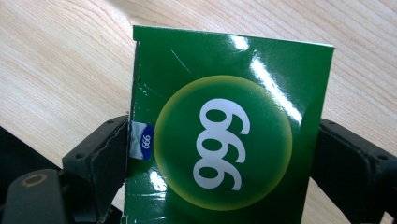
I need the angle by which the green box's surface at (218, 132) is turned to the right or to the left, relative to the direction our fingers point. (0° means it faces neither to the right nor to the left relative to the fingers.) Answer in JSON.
{"direction": "left", "degrees": 3}
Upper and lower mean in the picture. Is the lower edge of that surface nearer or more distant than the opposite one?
More distant.
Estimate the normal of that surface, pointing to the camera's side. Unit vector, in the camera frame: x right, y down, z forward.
[-0.05, 0.13, -0.99]
